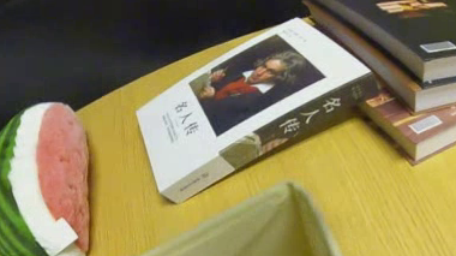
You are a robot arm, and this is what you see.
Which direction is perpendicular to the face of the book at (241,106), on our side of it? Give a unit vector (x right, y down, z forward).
[-0.49, -0.55, -0.68]
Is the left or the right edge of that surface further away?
Left
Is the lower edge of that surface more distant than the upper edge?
No
